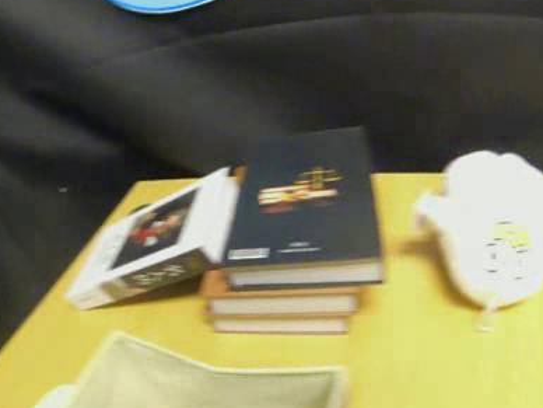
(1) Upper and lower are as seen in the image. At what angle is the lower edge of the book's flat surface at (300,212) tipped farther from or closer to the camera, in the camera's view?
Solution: closer to the camera by 53 degrees
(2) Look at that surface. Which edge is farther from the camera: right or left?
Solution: the left edge
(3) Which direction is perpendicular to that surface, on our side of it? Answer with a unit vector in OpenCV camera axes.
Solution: [-0.22, -0.79, -0.57]
